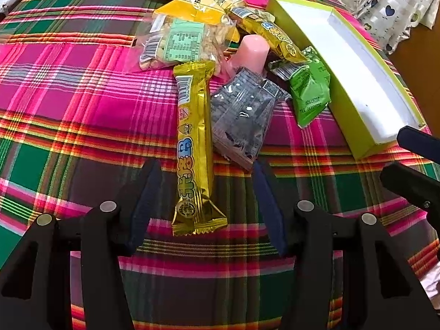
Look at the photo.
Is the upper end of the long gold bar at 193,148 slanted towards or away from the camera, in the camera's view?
away
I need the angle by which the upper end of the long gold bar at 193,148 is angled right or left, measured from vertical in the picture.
1 degree left
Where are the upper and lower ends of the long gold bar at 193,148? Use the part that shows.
192,60 and 195,235
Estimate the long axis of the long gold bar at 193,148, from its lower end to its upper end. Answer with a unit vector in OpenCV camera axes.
[-0.05, -0.98, 0.19]
